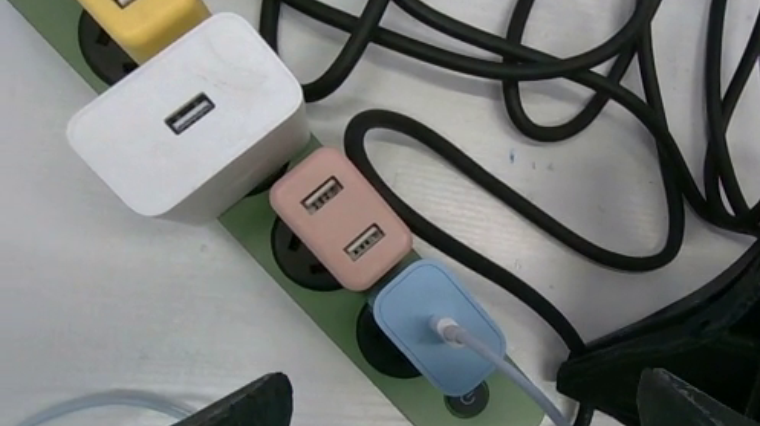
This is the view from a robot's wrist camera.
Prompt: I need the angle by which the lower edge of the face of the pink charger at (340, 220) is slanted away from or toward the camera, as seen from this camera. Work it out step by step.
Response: Normal (right, down, forward): (0.11, -0.09, -0.99)
Result: Toward by 4°

